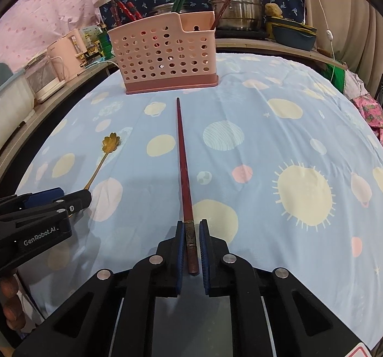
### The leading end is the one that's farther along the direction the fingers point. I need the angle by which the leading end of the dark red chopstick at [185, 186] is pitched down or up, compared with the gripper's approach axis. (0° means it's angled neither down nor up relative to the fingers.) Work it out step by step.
Ends: upper [177, 97]; lower [194, 275]
Axis, lower to upper (right, down, forward): x=-0.10, y=-0.79, z=0.61
Fingers: x=0.00, y=-0.22, z=0.98
Result: 40 degrees up.

